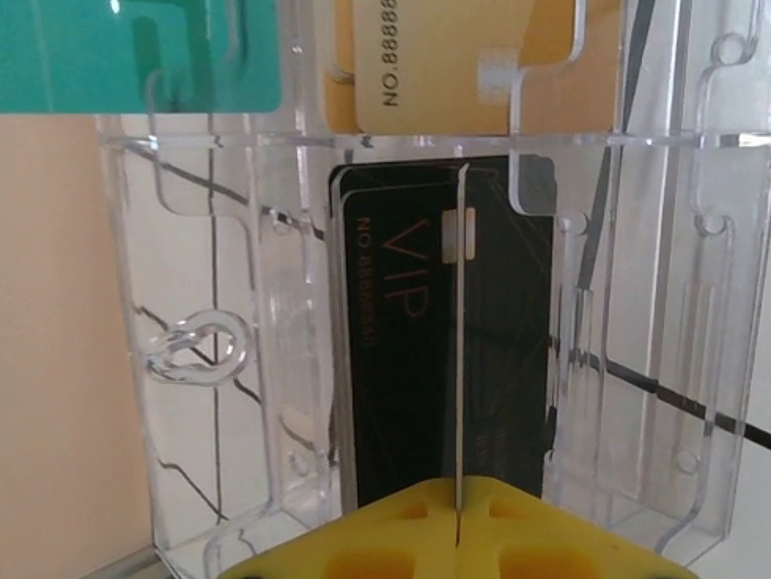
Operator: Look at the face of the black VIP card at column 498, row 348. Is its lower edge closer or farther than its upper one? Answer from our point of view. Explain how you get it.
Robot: Normal (right, down, forward): x=0.33, y=0.27, z=-0.90
Result: Farther
